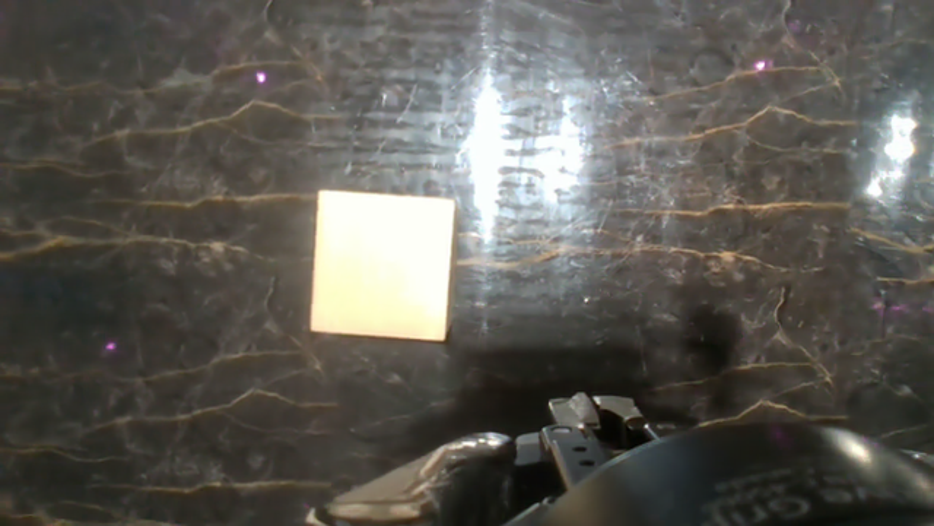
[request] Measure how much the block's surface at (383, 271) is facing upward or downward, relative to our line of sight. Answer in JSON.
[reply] {"direction": "down", "degrees": 1}
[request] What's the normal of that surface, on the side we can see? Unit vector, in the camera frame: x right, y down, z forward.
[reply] [-0.04, 0.01, -1.00]
